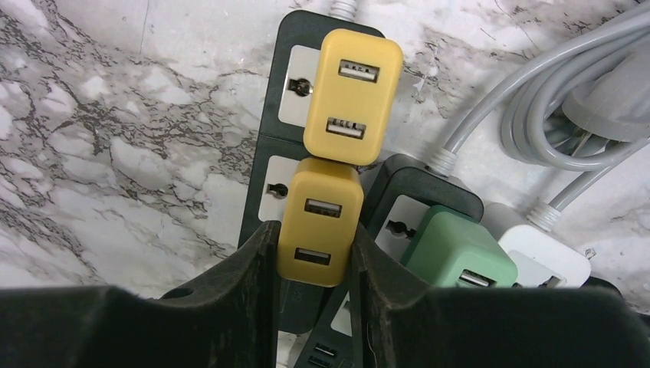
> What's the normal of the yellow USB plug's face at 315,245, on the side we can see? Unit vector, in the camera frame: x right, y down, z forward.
[-0.04, 0.31, -0.95]
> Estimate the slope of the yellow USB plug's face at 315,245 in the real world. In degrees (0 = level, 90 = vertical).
4°
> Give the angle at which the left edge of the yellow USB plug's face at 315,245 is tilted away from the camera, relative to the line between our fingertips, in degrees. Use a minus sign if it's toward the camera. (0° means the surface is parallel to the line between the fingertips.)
2
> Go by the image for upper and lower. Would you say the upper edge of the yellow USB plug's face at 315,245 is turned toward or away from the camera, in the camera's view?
Toward
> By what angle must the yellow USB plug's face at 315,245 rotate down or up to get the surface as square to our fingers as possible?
Turn it down by 32°
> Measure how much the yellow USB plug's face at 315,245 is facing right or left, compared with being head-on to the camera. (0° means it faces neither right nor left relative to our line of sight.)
Left by 4°
